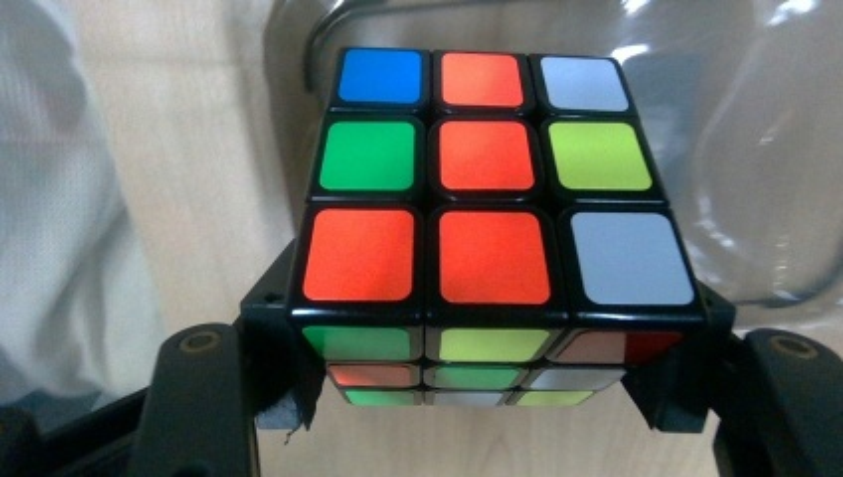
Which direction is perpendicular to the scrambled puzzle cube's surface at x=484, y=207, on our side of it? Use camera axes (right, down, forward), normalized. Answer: (0.02, -0.48, -0.88)
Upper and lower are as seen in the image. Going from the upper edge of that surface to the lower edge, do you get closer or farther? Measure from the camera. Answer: closer
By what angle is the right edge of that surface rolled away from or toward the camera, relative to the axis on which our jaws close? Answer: 0°
